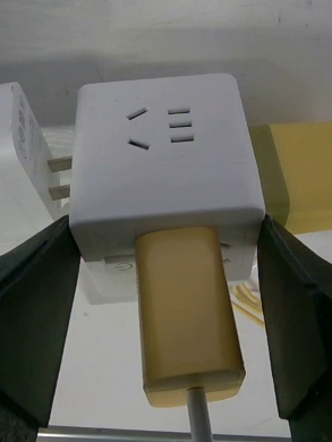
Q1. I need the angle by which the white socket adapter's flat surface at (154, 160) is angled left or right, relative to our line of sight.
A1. 6° left.

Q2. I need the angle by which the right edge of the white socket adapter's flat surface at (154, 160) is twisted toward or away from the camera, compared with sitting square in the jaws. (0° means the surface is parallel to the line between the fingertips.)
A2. 1° toward.

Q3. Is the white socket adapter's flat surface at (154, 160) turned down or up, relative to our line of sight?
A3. Up.

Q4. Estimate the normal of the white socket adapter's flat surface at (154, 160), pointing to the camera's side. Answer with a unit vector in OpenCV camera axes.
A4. [-0.07, -0.46, -0.89]

